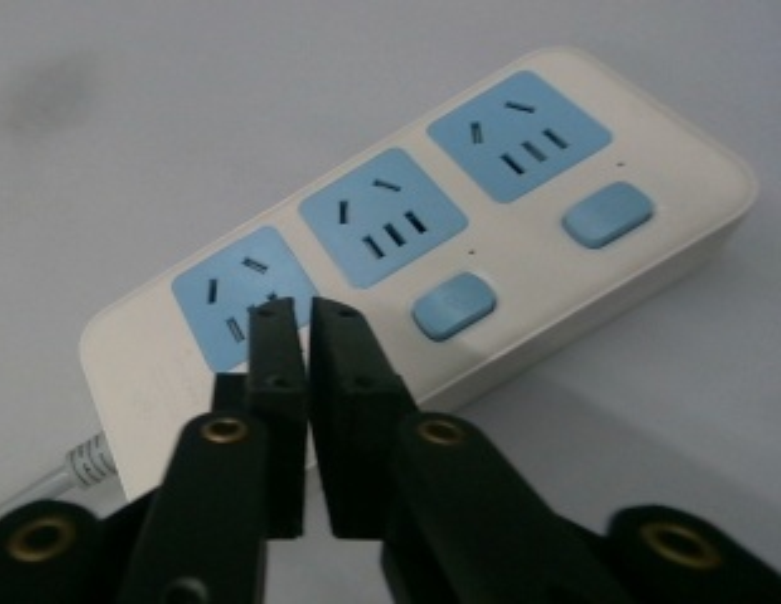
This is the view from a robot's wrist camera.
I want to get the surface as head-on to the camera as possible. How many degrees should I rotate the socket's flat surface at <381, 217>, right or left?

Turn it right by 6°

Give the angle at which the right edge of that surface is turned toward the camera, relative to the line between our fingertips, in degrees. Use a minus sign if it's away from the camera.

17

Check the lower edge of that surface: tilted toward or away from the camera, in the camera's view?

Toward

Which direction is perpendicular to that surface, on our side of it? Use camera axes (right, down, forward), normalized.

[-0.06, -0.42, -0.91]

